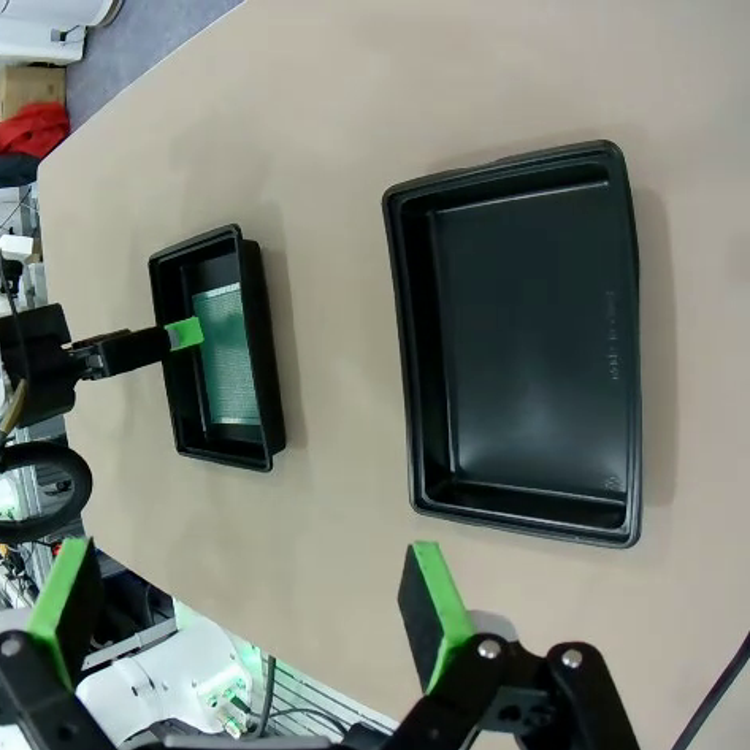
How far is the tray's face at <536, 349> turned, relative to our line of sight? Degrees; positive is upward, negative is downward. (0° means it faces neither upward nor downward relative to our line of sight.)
-7
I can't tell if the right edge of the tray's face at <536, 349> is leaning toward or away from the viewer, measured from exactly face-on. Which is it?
Toward.
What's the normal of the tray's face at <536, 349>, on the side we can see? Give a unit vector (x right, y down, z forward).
(-0.60, 0.15, -0.78)
